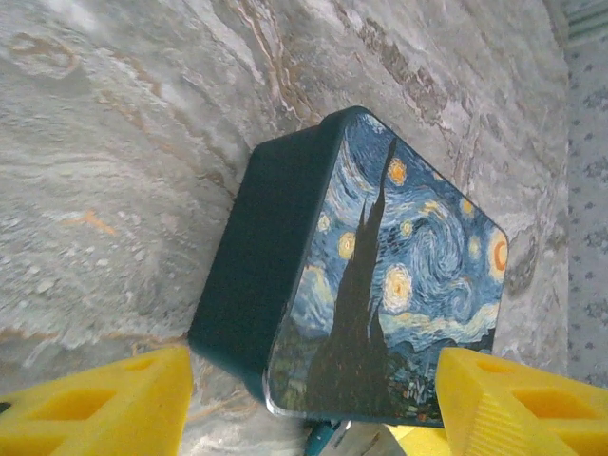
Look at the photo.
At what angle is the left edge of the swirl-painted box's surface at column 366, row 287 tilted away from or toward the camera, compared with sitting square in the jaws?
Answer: 40° toward
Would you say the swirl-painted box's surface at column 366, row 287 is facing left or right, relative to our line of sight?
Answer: Right
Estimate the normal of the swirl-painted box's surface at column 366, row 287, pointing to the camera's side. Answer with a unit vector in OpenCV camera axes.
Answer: (0.63, 0.00, -0.78)
